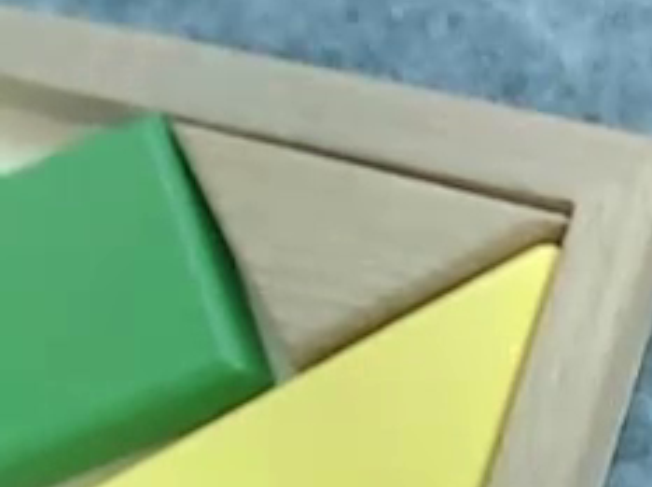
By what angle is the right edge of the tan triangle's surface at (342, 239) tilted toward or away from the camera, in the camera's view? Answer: toward the camera by 27°
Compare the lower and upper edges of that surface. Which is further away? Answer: the upper edge
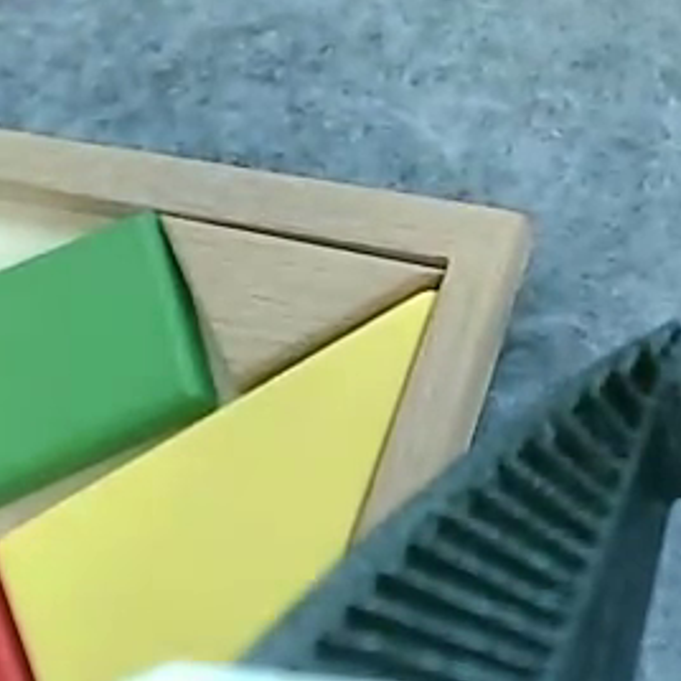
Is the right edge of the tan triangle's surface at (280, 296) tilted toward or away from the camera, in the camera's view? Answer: toward the camera
